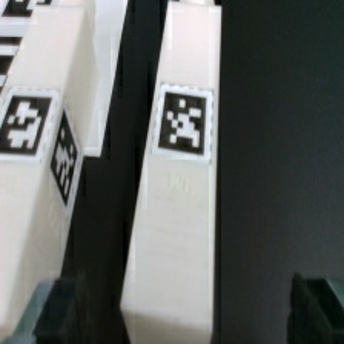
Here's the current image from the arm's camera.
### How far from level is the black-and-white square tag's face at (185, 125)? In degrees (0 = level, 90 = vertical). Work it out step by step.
Normal (right, down, forward): [-0.01, -0.63, -0.78]
Up: [-0.02, -0.60, -0.80]
Result: 2°

